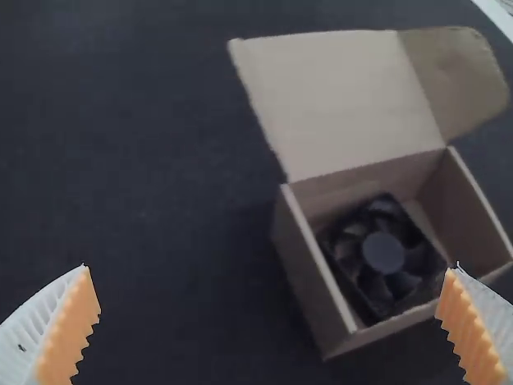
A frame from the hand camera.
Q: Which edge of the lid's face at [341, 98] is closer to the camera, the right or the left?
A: Left
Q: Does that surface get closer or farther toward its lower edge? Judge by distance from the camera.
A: Closer
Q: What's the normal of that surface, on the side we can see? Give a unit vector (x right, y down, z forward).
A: [0.20, -0.22, -0.96]
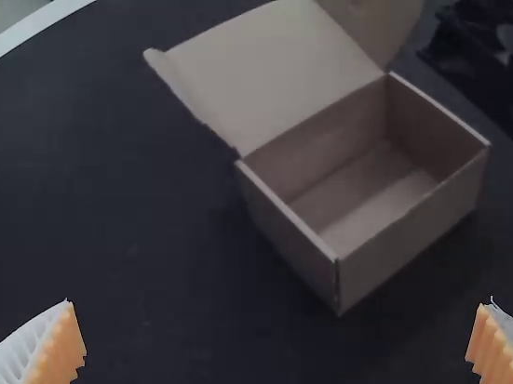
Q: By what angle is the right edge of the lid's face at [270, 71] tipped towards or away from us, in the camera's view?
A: 5° away
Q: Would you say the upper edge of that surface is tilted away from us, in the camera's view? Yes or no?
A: Yes
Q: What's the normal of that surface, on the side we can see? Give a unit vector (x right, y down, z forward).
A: [0.05, -0.34, -0.94]
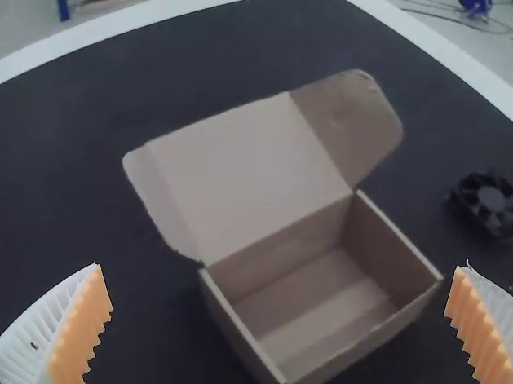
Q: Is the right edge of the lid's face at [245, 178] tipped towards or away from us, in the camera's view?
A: Away
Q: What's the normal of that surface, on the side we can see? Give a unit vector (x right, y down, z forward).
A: [0.19, -0.38, -0.91]
